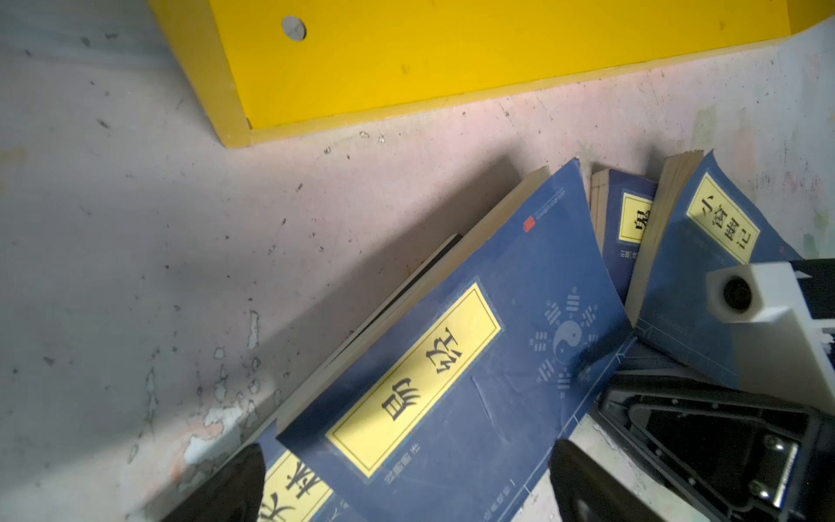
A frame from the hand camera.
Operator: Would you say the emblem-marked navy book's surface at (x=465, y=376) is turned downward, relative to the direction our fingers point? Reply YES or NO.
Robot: NO
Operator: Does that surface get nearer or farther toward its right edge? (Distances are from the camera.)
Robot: farther
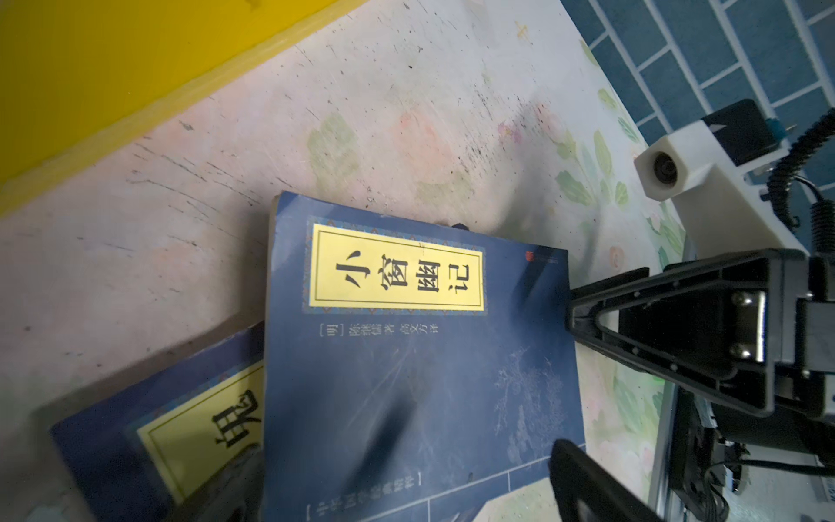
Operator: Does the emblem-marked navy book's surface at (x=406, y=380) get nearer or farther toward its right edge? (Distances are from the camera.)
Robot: farther
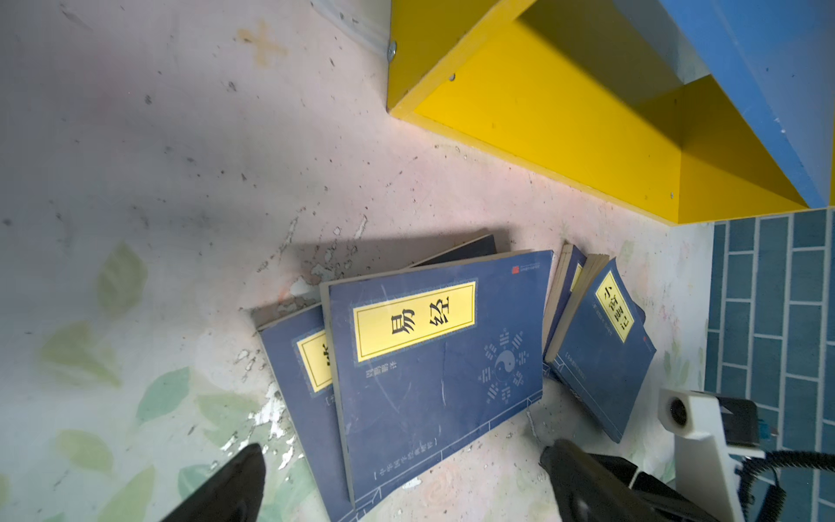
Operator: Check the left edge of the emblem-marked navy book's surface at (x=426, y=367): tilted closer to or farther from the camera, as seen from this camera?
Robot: closer
